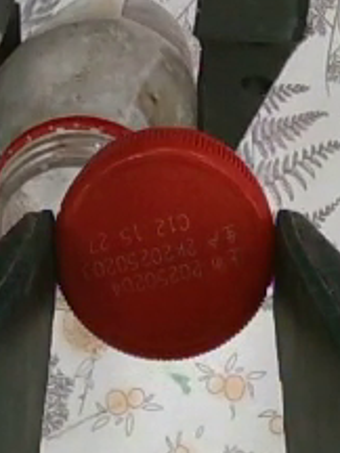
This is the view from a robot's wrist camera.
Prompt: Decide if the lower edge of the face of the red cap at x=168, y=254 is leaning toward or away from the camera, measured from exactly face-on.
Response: away from the camera

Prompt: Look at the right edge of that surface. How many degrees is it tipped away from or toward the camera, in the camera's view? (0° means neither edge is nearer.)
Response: toward the camera by 3°

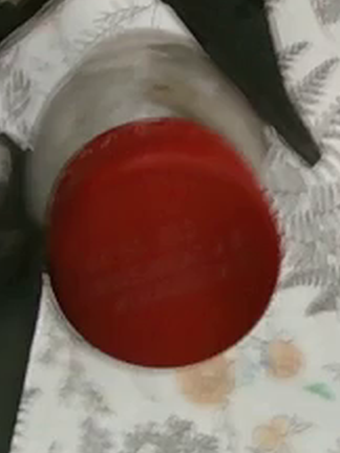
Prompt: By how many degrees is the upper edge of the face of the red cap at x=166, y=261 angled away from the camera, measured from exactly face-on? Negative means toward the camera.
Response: -23

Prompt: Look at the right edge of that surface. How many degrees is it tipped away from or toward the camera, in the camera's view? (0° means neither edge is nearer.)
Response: away from the camera by 6°

